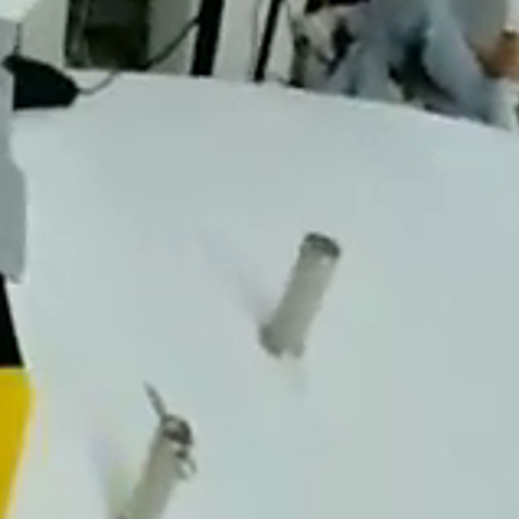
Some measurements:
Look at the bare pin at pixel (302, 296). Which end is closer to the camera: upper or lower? The upper end.
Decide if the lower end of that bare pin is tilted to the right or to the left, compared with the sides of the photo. To the left.
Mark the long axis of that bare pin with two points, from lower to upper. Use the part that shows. (274, 356) and (328, 235)
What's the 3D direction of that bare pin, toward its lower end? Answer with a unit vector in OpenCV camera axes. (-0.32, 0.79, 0.52)
